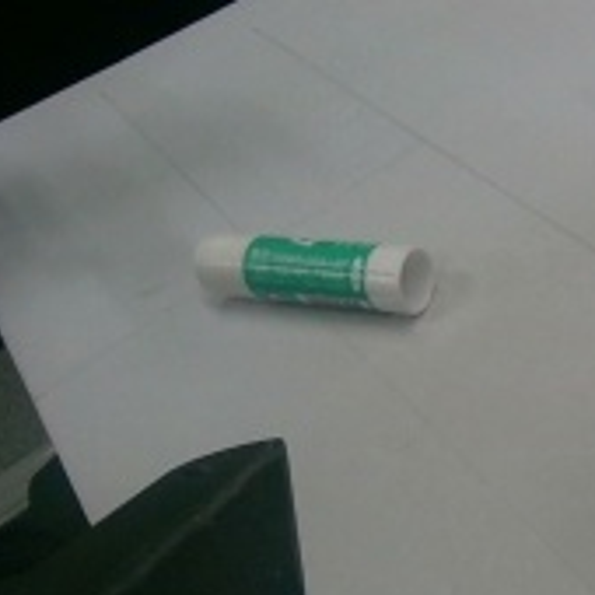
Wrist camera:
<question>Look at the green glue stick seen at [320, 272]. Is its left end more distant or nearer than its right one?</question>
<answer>More distant.</answer>
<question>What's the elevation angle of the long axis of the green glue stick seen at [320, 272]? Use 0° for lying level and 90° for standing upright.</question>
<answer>1 degree.</answer>
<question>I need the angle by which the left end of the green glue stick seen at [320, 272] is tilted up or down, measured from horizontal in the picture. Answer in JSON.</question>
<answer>{"direction": "up", "degrees": 5}</answer>
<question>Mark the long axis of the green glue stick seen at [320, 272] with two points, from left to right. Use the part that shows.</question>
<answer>[197, 261] and [432, 282]</answer>
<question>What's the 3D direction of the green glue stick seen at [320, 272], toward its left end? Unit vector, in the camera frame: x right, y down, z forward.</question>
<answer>(-0.77, -0.06, 0.64)</answer>
